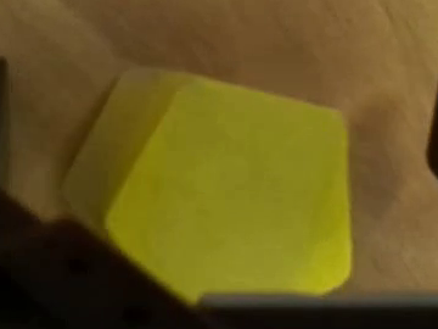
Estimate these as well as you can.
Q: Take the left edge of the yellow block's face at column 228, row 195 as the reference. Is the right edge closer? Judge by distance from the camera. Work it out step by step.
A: Normal (right, down, forward): (0.34, 0.15, -0.93)
Result: no
